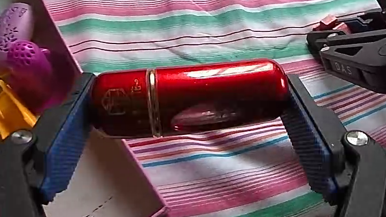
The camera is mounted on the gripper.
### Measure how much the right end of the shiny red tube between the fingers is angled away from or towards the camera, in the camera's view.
away by 3°

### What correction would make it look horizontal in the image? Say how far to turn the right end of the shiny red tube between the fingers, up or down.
turn it down by 6°

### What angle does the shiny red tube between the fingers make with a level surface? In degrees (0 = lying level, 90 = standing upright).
3°

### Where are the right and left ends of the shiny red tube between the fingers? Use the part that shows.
(288, 86) and (88, 107)

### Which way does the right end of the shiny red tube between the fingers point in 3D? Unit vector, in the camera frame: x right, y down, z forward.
[0.99, -0.11, 0.05]

